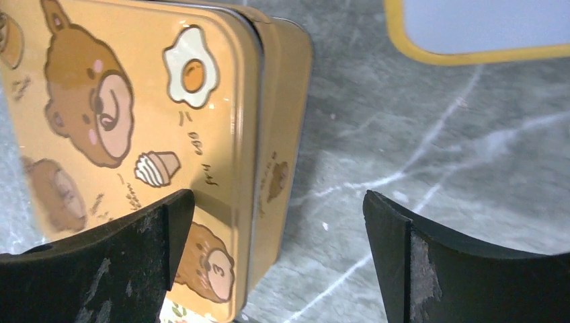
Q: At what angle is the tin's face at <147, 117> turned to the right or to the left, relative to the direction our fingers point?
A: Left by 26°
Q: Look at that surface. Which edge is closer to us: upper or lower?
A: Upper
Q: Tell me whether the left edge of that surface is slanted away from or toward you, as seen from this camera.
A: Away
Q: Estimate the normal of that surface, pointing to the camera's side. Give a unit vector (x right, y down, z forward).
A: (-0.41, 0.34, -0.85)
